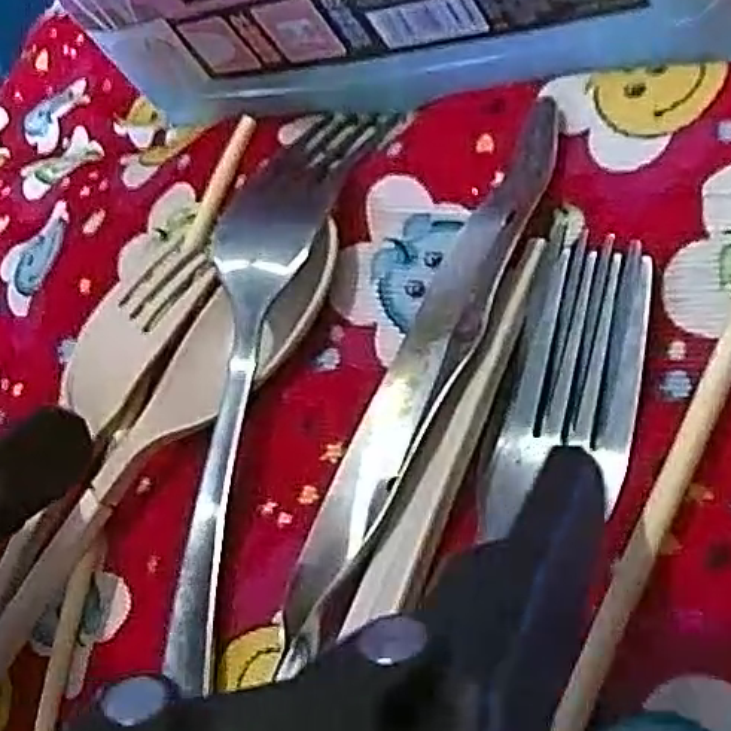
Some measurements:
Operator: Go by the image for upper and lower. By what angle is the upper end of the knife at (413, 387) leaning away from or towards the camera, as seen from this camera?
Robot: away from the camera by 6 degrees
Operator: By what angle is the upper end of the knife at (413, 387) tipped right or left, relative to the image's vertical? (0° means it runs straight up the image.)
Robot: right by 27 degrees
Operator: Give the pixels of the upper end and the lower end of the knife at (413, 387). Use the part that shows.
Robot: (567, 108) and (279, 673)
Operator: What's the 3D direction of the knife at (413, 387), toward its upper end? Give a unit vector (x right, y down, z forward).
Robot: [0.48, -0.87, 0.10]
